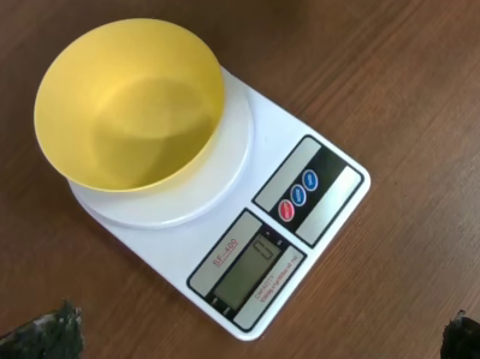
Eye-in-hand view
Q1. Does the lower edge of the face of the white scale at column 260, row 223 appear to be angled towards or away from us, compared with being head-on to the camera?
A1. towards us

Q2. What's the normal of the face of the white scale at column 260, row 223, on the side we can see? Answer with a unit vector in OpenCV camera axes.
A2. (-0.02, -0.27, -0.96)

